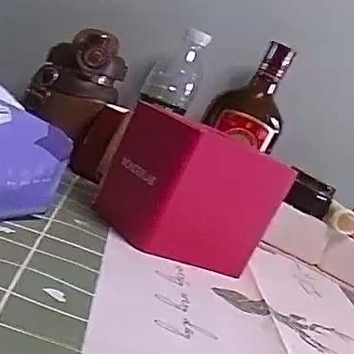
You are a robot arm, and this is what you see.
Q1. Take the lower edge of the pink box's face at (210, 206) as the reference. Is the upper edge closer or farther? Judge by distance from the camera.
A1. closer

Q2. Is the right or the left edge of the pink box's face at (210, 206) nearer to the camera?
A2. the left edge

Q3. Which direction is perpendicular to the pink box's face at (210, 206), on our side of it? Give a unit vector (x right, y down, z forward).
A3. [0.42, 0.29, -0.86]

